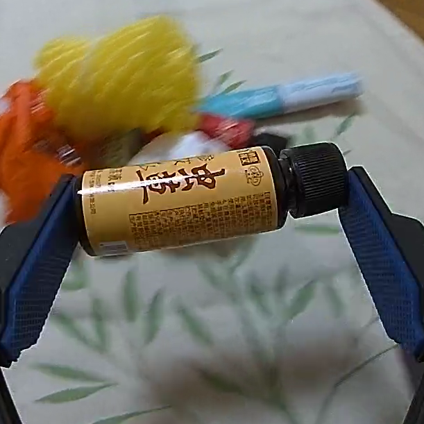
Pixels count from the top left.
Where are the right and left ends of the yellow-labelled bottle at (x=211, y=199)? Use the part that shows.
(x=346, y=165) and (x=75, y=223)
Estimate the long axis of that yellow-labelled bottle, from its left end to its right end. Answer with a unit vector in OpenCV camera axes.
(0.97, -0.21, 0.08)
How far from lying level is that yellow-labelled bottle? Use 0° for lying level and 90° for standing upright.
3 degrees
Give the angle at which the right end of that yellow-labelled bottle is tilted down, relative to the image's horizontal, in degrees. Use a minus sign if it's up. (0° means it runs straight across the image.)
-12
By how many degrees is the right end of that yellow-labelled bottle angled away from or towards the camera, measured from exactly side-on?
5 degrees away
